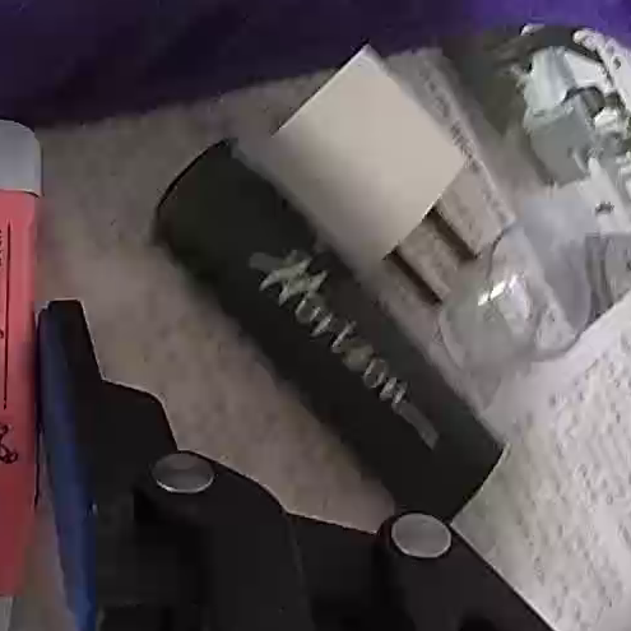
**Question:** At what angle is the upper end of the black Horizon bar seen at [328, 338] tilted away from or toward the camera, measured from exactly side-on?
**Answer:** toward the camera by 11°

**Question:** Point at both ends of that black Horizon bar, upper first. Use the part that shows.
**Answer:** [177, 176] and [471, 501]

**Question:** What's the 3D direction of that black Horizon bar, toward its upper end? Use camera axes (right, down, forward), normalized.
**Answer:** [-0.68, -0.72, -0.15]

